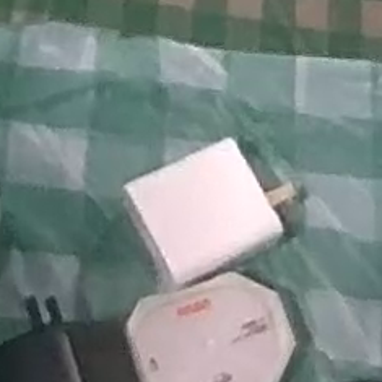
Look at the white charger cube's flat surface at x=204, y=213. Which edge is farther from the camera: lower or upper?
upper
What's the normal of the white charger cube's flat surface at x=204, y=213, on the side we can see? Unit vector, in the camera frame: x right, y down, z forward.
(0.07, -0.33, -0.94)
